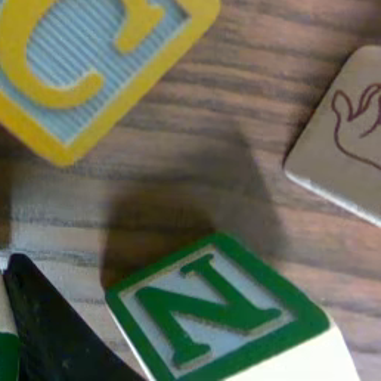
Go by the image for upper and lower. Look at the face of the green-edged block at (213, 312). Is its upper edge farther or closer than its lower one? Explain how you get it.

Normal (right, down, forward): (-0.31, -0.74, -0.60)
Result: farther

